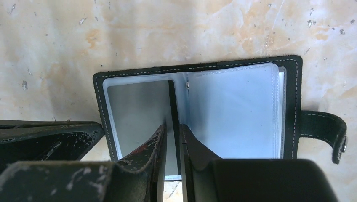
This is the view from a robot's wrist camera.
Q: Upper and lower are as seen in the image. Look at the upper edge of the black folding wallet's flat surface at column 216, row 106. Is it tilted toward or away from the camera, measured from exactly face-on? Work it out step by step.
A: Normal (right, down, forward): x=-0.16, y=0.23, z=-0.96
Result: toward the camera
